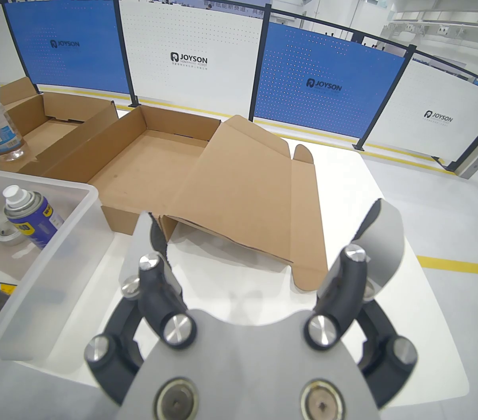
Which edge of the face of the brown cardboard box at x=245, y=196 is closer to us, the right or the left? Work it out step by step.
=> Normal (right, down, forward): (0.37, -0.57, -0.73)
Result: left
